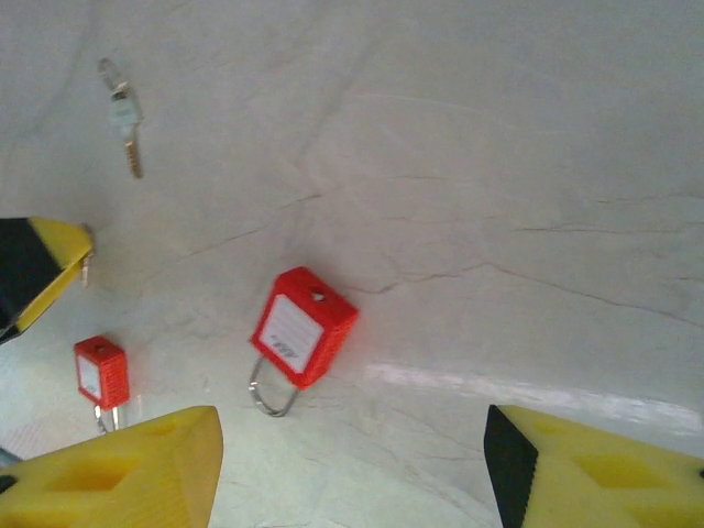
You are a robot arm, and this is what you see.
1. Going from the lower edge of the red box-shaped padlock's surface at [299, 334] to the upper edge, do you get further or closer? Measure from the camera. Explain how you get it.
Normal (right, down, forward): [-0.51, 0.23, -0.83]
Result: Closer.
